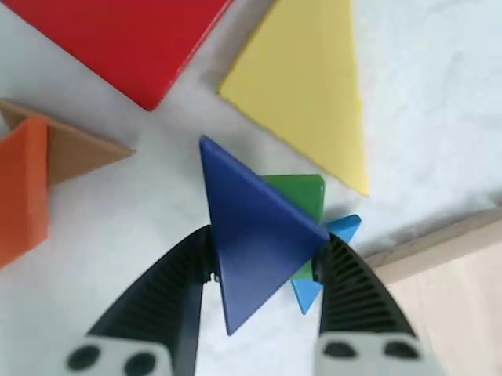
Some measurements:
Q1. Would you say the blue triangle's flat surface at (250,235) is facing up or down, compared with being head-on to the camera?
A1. down

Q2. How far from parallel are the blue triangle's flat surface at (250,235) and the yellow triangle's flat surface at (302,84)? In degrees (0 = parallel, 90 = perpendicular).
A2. 9°

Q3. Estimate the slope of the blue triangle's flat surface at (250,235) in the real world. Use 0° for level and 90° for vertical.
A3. 8°

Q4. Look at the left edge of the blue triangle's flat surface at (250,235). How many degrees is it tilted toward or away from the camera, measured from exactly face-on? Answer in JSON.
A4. {"direction": "away", "degrees": 2}

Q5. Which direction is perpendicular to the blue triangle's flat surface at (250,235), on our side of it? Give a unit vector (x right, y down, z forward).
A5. [-0.03, 0.38, -0.92]

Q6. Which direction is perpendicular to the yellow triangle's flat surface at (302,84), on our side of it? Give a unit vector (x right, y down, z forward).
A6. [0.10, 0.32, -0.94]

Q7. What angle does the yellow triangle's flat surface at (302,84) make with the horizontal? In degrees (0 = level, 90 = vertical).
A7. 3°

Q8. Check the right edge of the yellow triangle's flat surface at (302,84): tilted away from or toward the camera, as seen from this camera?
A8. away

